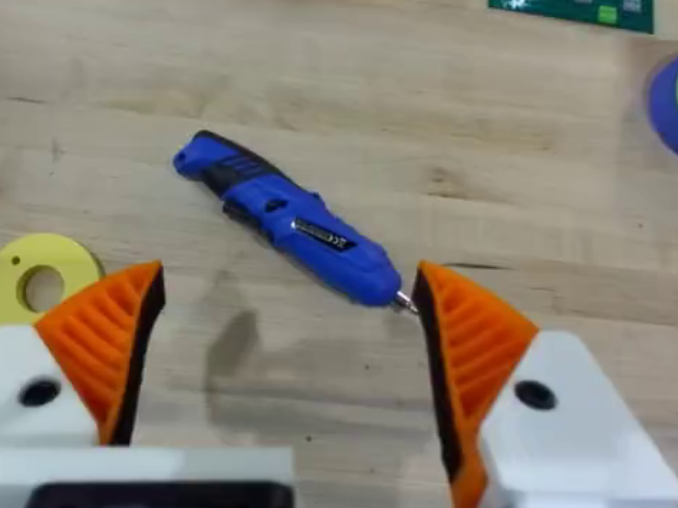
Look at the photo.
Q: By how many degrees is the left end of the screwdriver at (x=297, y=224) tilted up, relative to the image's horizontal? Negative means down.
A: 37
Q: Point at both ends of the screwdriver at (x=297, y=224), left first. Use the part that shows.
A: (x=186, y=138) and (x=409, y=309)
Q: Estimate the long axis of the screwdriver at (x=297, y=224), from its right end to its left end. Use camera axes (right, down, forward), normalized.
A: x=-0.79, y=-0.61, z=0.02
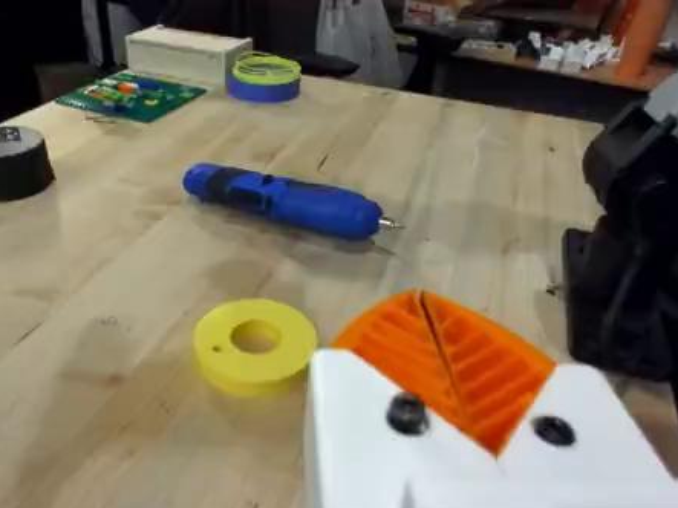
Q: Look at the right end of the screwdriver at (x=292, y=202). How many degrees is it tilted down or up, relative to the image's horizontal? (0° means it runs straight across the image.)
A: Down by 14°
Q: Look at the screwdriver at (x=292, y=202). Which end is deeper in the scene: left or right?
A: Left
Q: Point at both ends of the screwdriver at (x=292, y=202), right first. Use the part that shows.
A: (x=399, y=228) and (x=184, y=175)
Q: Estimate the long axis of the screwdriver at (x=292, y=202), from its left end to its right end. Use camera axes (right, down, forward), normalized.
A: x=0.94, y=0.25, z=-0.24
